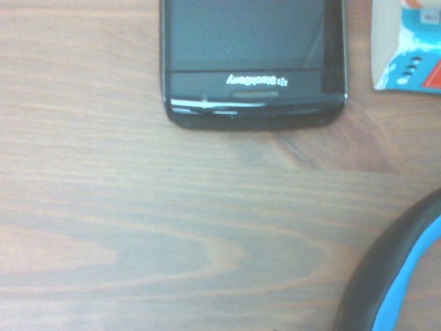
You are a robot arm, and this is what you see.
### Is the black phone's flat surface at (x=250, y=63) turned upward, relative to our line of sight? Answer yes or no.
yes

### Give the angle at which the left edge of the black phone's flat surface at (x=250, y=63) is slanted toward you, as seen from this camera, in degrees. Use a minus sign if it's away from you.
4

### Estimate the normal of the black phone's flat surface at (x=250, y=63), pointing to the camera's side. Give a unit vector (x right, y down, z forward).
[0.02, -0.21, -0.98]

